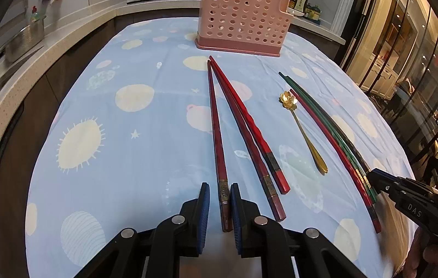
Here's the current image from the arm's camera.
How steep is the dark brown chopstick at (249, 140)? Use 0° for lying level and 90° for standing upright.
0°
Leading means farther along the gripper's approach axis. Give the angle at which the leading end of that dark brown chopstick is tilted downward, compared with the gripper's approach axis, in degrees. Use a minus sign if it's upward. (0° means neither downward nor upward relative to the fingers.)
-40
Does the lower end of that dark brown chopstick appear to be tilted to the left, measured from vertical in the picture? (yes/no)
no
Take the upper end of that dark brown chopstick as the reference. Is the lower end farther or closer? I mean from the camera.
closer
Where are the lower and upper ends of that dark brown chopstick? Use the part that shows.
(281, 221) and (212, 62)
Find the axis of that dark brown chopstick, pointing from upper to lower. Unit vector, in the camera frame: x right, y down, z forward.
[0.25, 0.78, -0.57]
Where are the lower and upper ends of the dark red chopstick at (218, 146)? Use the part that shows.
(228, 231) and (208, 60)
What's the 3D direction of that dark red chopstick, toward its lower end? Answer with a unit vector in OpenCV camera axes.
[0.10, 0.79, -0.61]
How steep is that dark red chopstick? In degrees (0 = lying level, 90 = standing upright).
0°
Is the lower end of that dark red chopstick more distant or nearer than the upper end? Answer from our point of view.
nearer
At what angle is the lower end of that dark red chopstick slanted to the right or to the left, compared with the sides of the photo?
7° right
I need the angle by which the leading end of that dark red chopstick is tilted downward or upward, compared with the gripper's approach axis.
39° up
